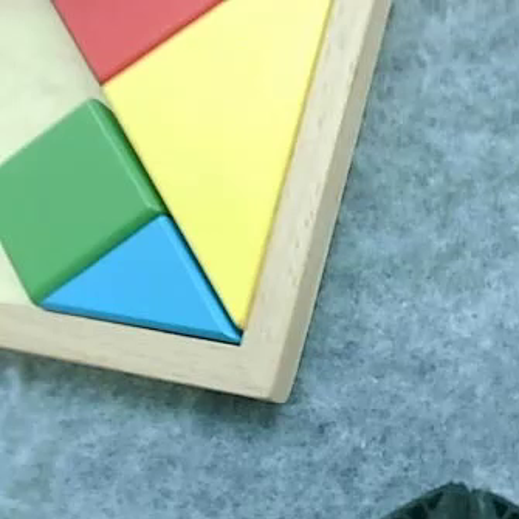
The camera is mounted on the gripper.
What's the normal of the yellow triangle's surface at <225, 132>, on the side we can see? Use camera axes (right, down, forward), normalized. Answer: x=-0.44, y=-0.31, z=-0.84
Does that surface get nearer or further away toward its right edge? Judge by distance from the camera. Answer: Nearer.
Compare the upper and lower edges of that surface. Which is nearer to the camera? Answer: Lower.
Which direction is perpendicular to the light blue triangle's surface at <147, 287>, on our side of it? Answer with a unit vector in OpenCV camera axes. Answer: x=-0.46, y=-0.31, z=-0.83
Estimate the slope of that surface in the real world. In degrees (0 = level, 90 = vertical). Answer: 1 degree.
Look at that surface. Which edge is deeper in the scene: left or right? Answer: Left.
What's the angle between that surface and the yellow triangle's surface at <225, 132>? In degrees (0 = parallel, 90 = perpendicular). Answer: 2 degrees.
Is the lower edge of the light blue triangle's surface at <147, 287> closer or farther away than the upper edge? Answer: Closer.
